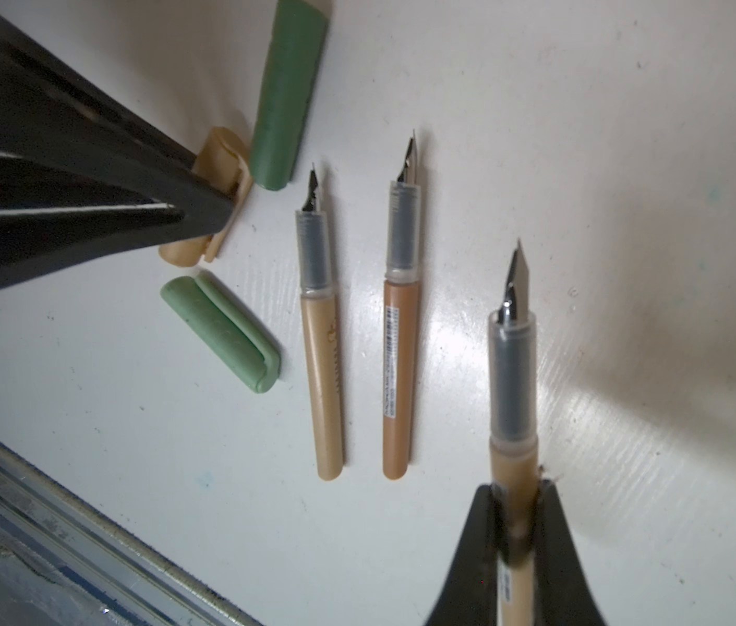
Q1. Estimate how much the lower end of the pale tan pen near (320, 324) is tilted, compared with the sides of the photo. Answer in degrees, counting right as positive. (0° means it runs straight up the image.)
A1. 5

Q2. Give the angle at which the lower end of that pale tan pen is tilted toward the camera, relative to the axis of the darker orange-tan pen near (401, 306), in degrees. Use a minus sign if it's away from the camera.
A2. -1

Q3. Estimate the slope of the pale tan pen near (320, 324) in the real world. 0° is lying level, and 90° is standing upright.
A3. 1 degree

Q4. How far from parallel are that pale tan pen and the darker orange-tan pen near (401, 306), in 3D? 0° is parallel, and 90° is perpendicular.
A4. 3 degrees

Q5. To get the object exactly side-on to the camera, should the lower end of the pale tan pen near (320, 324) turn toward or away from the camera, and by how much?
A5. Turn it 23 degrees toward the camera

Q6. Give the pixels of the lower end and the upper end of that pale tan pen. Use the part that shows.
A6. (333, 479) and (307, 169)

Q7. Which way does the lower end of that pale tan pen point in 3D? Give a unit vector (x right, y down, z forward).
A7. x=0.05, y=0.95, z=0.32

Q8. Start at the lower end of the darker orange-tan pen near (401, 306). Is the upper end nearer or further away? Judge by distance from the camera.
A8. Nearer

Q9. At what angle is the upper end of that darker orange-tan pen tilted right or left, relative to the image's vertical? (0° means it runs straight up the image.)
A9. 2 degrees right

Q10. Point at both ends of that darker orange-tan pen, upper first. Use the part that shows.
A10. (406, 134) and (396, 479)

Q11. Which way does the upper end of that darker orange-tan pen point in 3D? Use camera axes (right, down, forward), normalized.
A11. x=0.00, y=-0.95, z=-0.31

